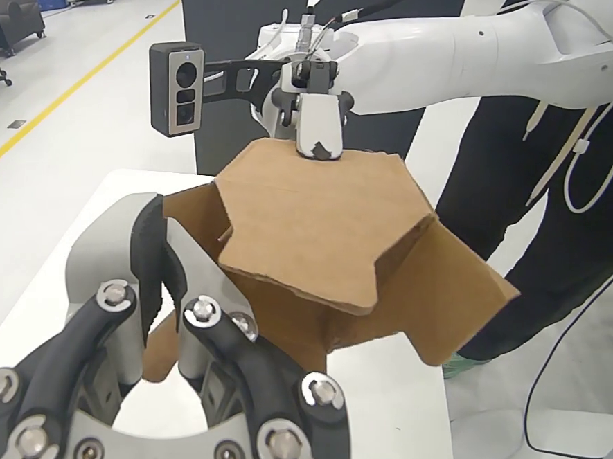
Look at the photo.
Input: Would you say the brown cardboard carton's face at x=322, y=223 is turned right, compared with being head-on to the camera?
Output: yes
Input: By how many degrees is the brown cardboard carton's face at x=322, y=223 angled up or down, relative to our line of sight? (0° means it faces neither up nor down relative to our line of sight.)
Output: 58° up
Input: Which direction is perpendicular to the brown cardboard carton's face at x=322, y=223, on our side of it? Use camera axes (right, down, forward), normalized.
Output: (0.17, -0.82, -0.55)
